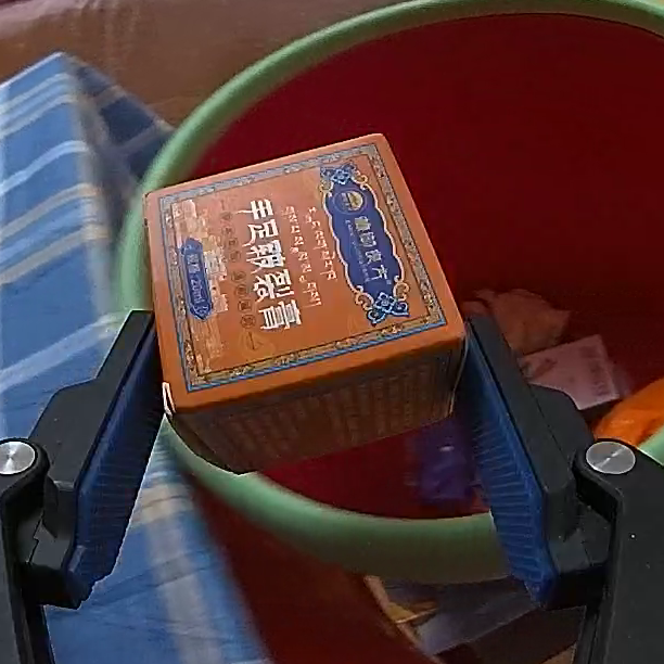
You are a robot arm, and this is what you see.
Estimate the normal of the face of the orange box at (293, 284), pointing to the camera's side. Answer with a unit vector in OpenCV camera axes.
[-0.07, -0.45, -0.89]

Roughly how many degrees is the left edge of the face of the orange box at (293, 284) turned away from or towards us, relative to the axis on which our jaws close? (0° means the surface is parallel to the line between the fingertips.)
away from us by 5°

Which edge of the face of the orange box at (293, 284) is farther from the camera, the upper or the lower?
the upper edge

